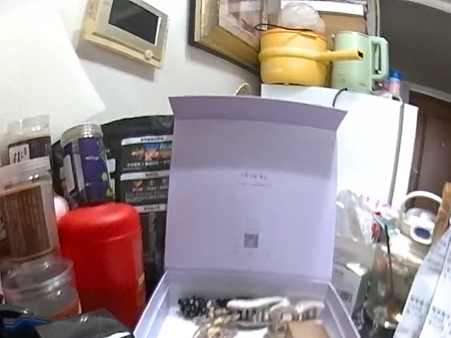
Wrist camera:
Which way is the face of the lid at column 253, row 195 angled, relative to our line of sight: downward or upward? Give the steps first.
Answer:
Normal (right, down, forward): (-0.04, -0.30, -0.95)
Result: Up.
